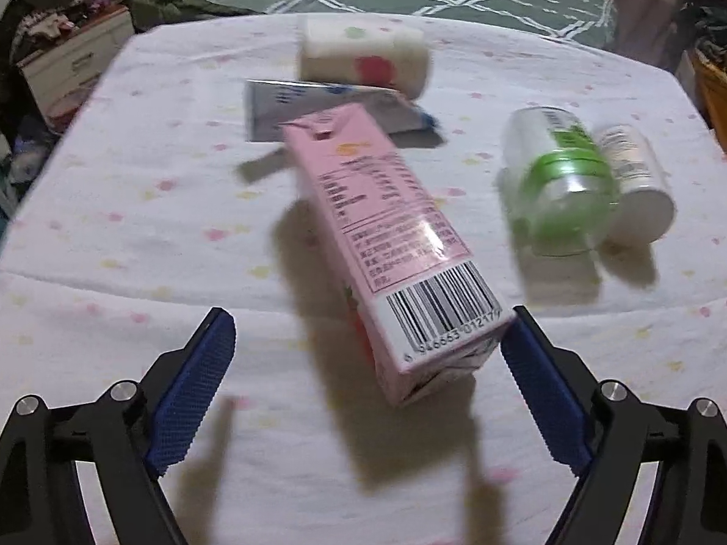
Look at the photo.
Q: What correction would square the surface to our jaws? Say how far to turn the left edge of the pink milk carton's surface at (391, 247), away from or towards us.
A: turn it towards us by 4 degrees
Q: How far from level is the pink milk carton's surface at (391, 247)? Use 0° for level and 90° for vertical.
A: 6 degrees
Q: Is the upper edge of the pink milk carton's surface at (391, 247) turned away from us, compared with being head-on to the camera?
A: yes
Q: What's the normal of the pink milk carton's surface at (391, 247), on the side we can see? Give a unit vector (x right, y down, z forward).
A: x=-0.06, y=-0.48, z=-0.87
